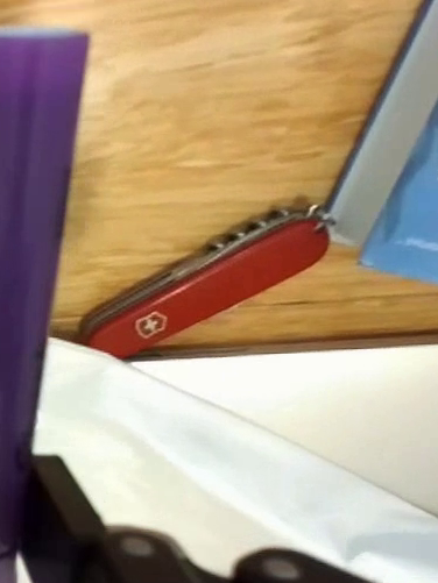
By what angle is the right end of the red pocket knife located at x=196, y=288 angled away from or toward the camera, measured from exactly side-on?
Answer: away by 5 degrees
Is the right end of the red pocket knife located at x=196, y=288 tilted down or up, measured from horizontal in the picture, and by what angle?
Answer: up by 29 degrees
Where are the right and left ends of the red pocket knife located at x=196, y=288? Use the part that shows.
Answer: x=325, y=217 and x=83, y=350
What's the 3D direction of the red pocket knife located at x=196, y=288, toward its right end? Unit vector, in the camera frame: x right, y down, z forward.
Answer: [0.86, -0.49, 0.09]
